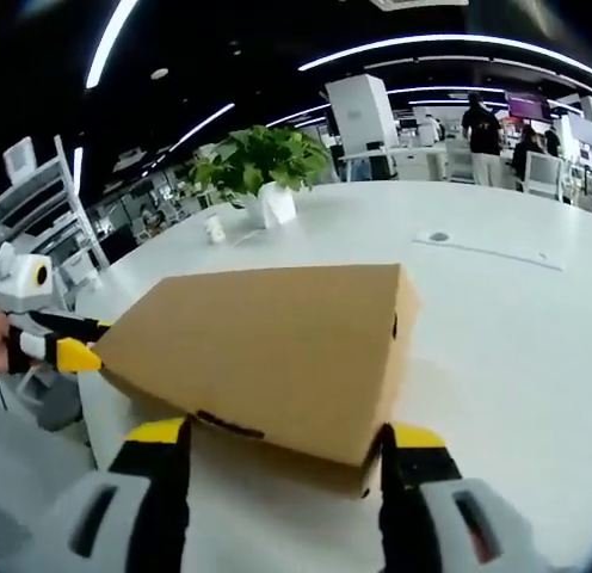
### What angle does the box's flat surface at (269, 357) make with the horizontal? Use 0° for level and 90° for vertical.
2°

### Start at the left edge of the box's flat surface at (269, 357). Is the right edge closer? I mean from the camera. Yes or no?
Yes

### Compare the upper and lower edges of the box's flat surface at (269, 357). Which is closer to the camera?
The lower edge

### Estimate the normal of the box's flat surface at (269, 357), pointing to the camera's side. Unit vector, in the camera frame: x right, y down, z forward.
[-0.28, -0.81, -0.51]

